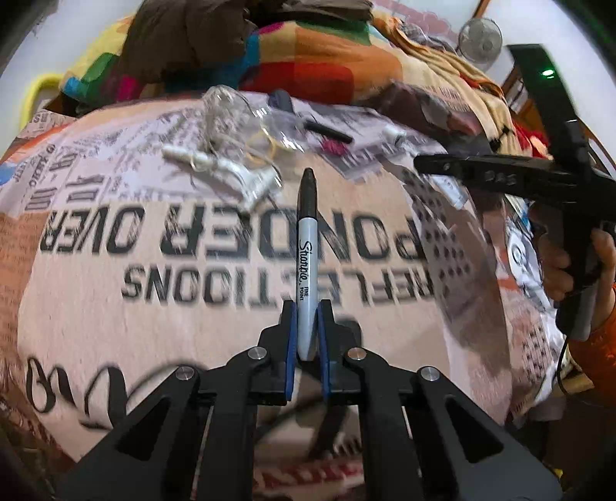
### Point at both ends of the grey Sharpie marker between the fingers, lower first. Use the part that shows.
[307, 360] and [306, 168]

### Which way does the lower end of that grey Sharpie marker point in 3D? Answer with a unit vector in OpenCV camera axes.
x=0.00, y=0.89, z=-0.45

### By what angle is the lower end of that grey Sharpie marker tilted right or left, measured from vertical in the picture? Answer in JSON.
{"direction": "none", "degrees": 0}

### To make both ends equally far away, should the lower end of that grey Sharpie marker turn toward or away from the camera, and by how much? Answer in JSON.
{"turn": "away", "degrees": 28}

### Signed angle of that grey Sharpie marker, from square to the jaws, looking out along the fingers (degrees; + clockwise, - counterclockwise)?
0

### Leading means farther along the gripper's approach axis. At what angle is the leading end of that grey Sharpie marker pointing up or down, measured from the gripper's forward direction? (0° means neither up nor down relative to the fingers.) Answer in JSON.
{"direction": "up", "degrees": 48}

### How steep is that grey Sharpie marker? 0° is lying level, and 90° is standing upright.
2°.

